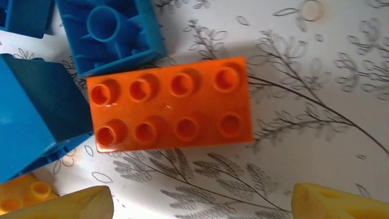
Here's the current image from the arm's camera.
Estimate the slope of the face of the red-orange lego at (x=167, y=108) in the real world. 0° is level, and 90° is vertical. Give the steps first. Normal (right, down, forward): [-0.17, 0.11, -0.98]
Up: [-0.18, 0.11, -0.98]
Result: 0°.
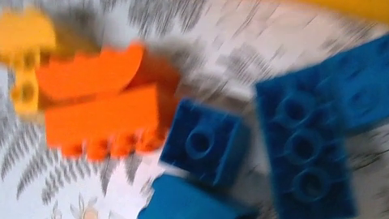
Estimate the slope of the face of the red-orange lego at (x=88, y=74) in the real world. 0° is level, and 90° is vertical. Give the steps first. Normal (right, down, forward): [-0.45, -0.27, -0.85]
Up: [-0.45, -0.26, -0.85]
Result: 1°.
